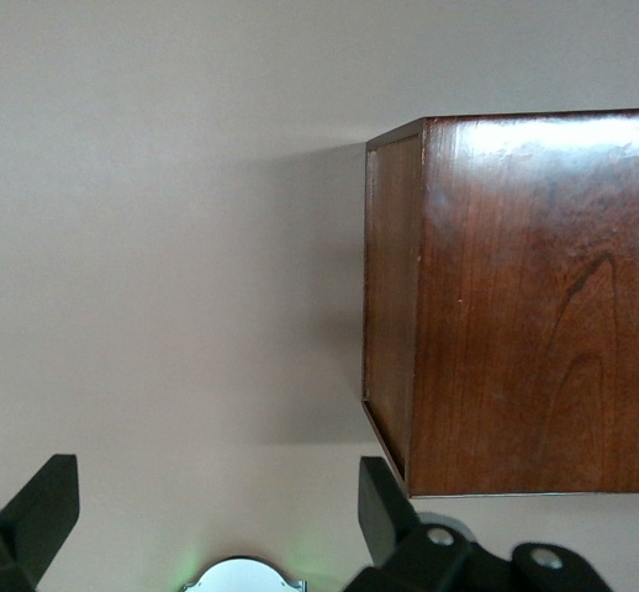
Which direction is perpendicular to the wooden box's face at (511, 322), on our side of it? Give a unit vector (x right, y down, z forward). x=0.12, y=0.21, z=-0.97
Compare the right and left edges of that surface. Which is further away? the right edge
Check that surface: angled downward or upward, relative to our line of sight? downward
